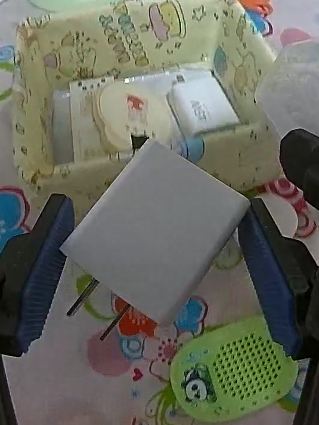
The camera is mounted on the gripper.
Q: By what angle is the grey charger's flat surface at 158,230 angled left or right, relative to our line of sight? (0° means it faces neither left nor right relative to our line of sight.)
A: 0 deg
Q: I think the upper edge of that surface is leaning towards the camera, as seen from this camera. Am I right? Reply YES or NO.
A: NO
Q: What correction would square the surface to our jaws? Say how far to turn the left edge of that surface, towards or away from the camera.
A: turn it 1 deg towards the camera
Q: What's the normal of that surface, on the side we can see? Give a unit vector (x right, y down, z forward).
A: x=0.01, y=-0.25, z=-0.97
